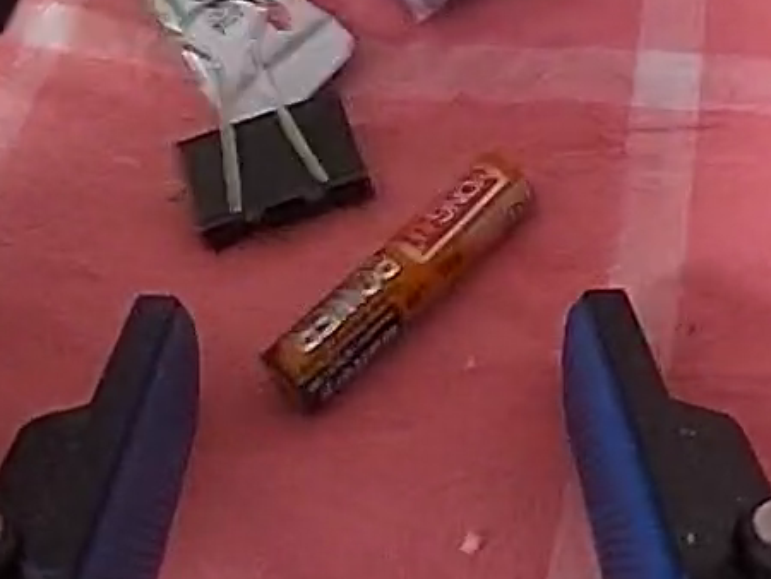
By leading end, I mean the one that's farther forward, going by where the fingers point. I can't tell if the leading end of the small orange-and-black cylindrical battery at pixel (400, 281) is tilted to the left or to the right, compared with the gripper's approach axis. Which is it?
to the right

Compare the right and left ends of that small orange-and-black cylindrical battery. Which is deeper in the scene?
the right end

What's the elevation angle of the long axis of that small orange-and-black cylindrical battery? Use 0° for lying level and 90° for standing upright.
0 degrees

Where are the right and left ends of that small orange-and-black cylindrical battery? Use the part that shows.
(519, 171) and (280, 389)

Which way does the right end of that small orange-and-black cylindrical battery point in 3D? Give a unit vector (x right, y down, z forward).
x=0.72, y=-0.66, z=0.21

